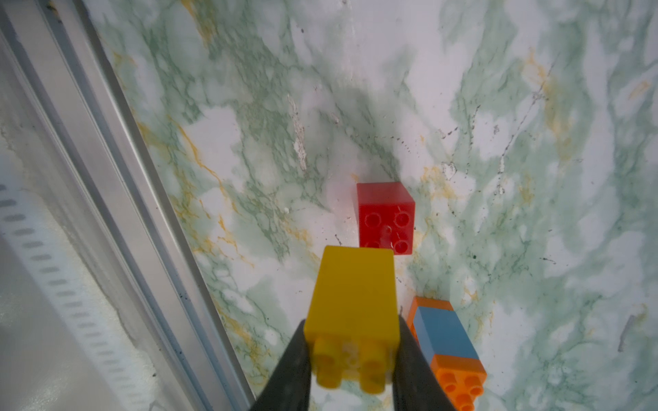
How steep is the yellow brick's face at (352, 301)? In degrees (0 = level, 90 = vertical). 76°
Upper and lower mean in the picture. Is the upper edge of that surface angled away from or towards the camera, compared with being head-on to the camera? Away
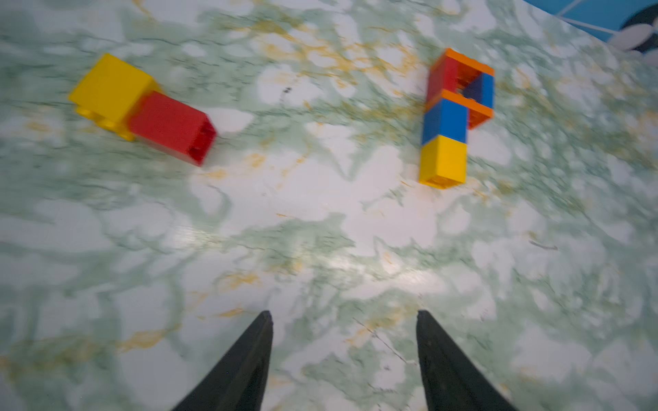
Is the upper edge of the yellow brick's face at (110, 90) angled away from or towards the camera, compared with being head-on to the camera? Away
